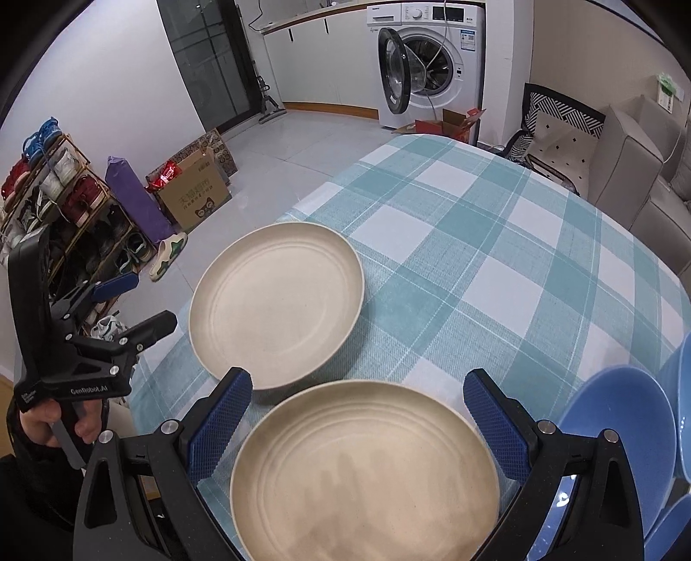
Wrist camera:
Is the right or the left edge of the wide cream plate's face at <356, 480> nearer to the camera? right
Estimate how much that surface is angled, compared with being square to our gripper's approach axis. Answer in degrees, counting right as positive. -11
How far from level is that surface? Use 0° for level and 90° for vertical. 3 deg
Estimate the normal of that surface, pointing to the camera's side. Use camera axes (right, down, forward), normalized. [-0.18, -0.52, -0.84]
